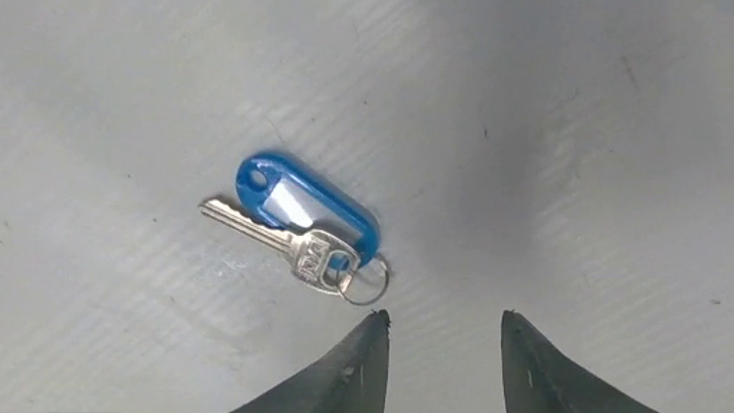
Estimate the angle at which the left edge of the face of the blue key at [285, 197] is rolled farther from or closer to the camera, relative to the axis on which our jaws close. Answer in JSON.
{"direction": "closer", "degrees": 1}
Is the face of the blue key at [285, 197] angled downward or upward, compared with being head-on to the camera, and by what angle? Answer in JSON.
{"direction": "down", "degrees": 25}
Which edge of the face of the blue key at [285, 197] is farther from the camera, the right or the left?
the left edge
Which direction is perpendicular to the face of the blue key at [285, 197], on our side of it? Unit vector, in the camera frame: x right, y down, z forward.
[-0.12, 0.42, -0.90]
